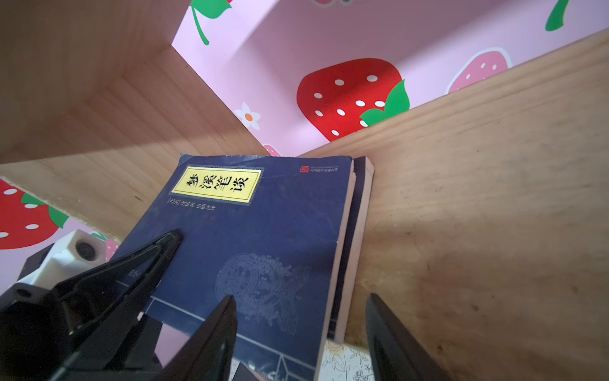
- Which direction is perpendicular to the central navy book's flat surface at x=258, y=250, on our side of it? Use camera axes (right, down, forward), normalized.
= (-0.25, -0.58, -0.78)
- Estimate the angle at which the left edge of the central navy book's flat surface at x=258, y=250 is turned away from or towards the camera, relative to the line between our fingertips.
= 15° away from the camera
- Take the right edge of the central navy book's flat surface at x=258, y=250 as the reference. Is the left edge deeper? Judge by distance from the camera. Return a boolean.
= true
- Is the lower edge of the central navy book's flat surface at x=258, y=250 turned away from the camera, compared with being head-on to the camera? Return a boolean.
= false
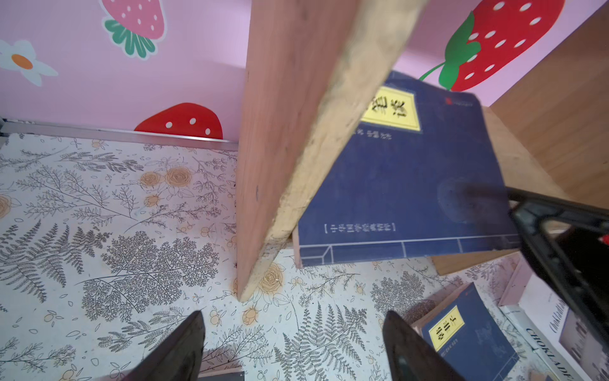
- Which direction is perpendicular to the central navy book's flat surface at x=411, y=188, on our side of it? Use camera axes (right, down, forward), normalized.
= (0.33, -0.34, -0.88)
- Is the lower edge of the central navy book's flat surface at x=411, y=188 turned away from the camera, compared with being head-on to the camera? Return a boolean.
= false
